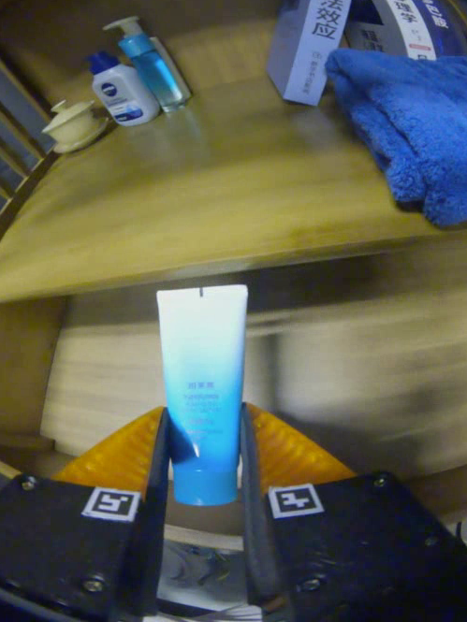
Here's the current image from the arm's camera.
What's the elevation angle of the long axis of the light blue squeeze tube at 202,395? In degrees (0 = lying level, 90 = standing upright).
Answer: 22°.
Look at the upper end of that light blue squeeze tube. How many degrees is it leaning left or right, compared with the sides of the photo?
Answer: Right by 1°.
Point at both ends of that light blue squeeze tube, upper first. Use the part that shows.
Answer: 204,285 and 199,504
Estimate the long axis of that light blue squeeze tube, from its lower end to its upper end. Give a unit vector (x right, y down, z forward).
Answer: [0.02, -1.00, 0.01]
